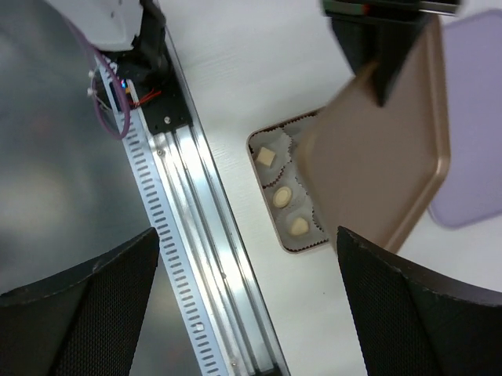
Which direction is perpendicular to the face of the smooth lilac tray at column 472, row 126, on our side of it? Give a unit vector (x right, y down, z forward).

[-0.03, -0.04, -1.00]

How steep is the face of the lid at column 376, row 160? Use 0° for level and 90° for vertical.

44°

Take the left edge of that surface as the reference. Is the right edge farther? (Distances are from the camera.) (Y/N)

Y

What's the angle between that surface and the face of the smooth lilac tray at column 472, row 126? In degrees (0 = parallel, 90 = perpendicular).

44°

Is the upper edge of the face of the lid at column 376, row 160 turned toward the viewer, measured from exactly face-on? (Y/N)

Y

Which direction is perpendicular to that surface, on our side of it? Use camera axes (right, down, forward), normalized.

[0.61, 0.25, -0.75]

